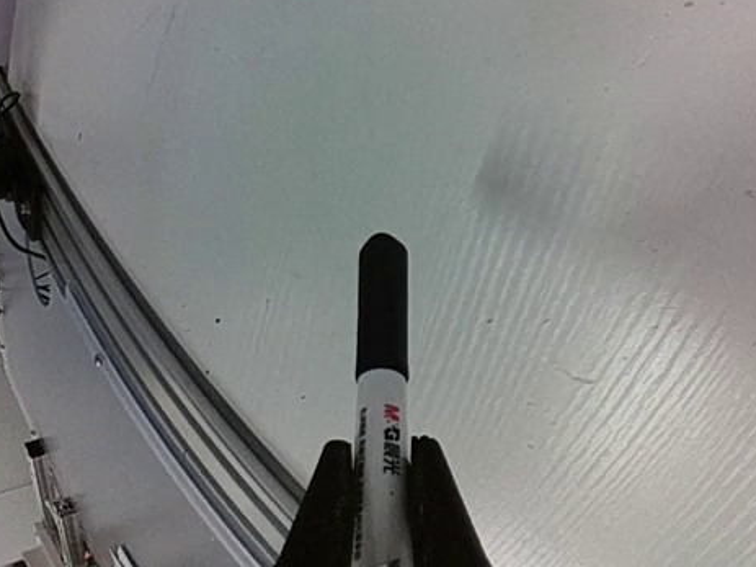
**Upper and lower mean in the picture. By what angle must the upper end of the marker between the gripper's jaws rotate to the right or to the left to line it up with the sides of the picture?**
turn it 1 degree to the left

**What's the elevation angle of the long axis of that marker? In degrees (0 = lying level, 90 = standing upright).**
45 degrees

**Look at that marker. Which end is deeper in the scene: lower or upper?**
the upper end

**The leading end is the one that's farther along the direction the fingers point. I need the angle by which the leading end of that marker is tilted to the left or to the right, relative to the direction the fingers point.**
1 degree to the right

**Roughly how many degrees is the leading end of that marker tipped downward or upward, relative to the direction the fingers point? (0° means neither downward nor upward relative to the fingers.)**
3 degrees upward

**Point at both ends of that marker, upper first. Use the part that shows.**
x=385, y=234 and x=379, y=566

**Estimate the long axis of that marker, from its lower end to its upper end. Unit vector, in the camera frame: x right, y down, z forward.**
[0.02, -0.64, 0.77]

